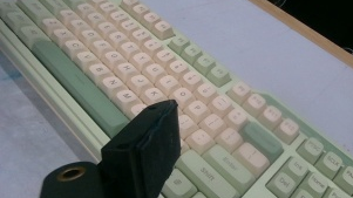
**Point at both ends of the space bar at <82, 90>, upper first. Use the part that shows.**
<37, 41> and <120, 130>

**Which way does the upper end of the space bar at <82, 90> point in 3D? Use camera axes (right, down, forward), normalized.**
(-0.64, -0.60, 0.48)

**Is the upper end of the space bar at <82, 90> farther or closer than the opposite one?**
farther

